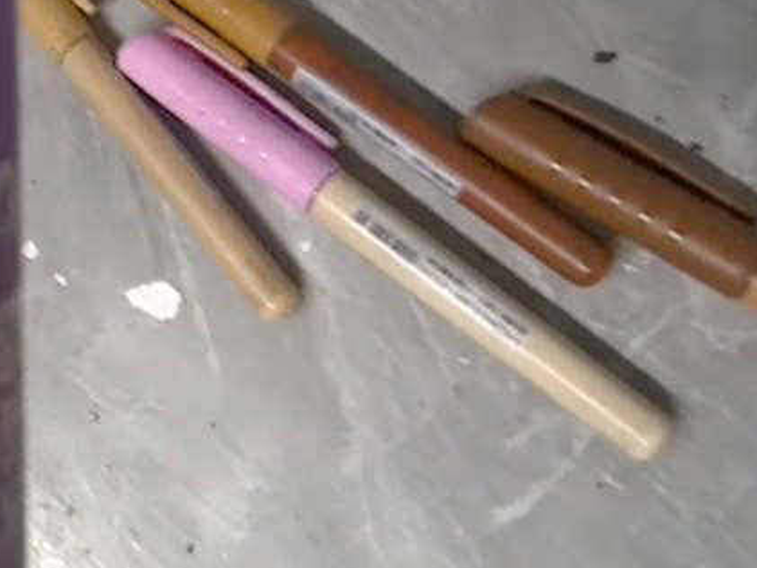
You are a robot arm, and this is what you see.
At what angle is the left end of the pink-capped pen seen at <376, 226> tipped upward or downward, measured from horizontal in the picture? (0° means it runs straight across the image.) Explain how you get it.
Ends: left <129, 35>; right <660, 447>
Result: 38° up.
